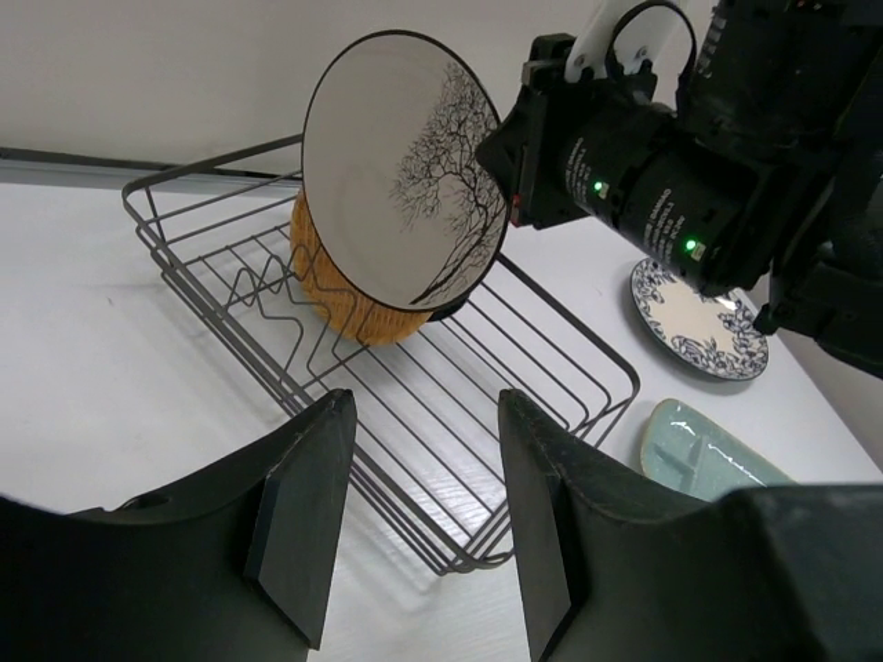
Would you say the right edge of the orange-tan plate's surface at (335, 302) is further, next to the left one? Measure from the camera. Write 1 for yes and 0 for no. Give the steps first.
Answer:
Normal (right, down, forward): (-0.51, 0.21, -0.83)
Result: 0
